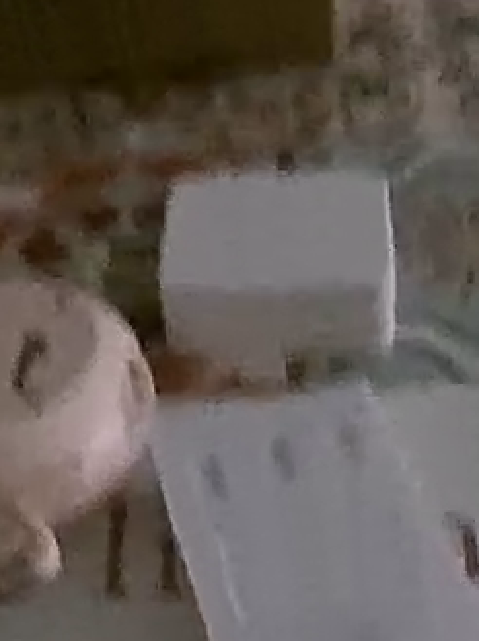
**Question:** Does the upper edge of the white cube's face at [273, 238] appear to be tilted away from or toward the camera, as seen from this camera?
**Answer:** Away.

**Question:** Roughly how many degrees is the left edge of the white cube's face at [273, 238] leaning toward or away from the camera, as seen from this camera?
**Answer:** 5 deg away.

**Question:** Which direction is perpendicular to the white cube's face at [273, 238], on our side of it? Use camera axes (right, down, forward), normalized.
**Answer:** [-0.07, -0.73, -0.68]

